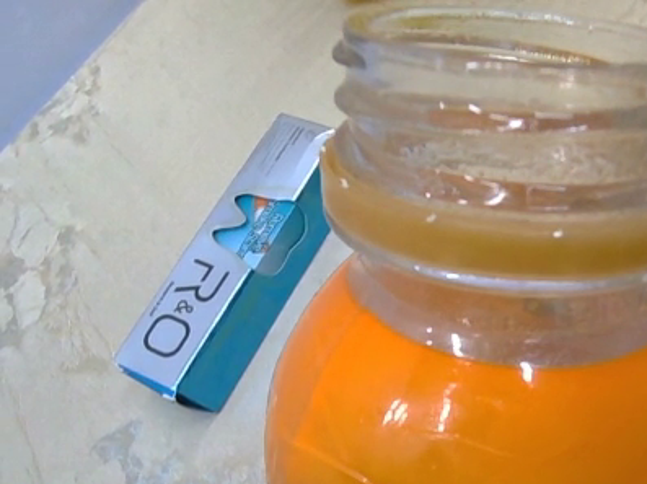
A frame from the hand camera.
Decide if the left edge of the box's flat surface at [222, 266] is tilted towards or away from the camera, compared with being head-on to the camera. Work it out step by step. Normal (right, down, forward): [-0.38, -0.51, -0.77]
Result: away
